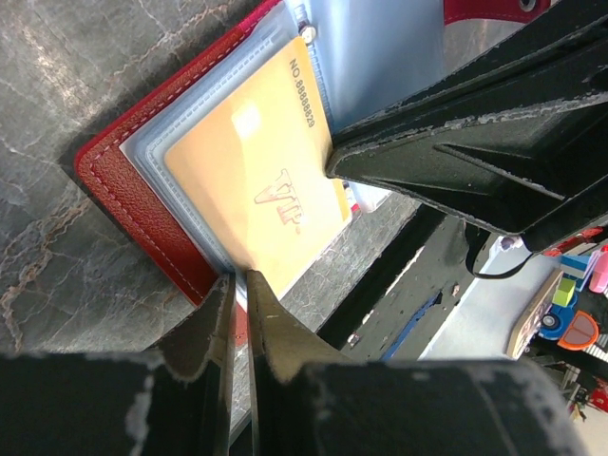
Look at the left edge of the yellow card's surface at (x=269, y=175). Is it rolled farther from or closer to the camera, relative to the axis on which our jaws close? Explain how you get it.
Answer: Normal (right, down, forward): x=0.70, y=0.36, z=-0.62
Line between the fingertips: x=0.99, y=0.00, z=0.14
Result: closer to the camera
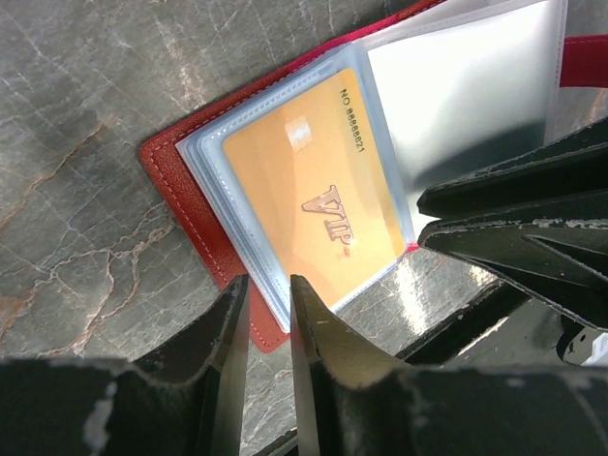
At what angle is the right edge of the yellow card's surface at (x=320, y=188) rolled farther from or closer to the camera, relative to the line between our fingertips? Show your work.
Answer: Normal (right, down, forward): x=0.49, y=0.34, z=-0.81
Line between the fingertips: x=1.00, y=0.00, z=0.07
Result: 25° farther from the camera
